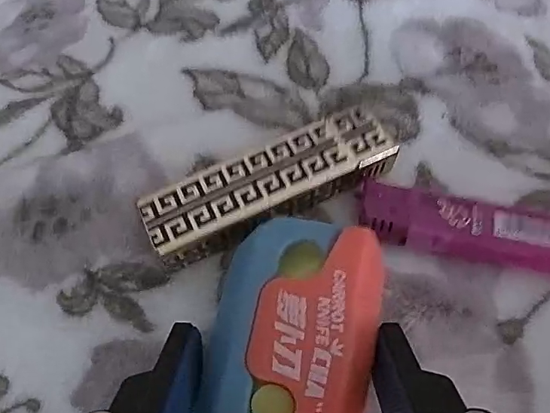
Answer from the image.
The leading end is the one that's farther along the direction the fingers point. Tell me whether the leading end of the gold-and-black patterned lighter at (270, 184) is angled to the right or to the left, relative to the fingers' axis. Right
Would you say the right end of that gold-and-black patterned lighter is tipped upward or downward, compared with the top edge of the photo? Up
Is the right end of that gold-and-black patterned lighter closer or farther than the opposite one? Farther
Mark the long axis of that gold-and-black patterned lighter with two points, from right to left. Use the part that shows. (389, 125) and (152, 245)
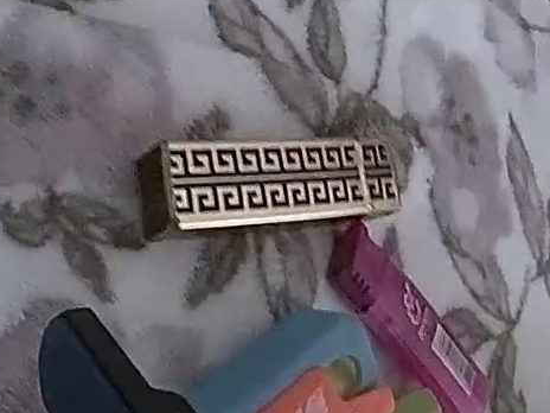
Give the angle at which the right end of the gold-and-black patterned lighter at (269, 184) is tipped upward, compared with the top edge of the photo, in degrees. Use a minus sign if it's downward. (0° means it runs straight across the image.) 2
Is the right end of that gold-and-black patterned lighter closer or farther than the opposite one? Farther
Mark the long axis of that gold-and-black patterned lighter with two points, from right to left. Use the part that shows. (398, 177) and (138, 188)
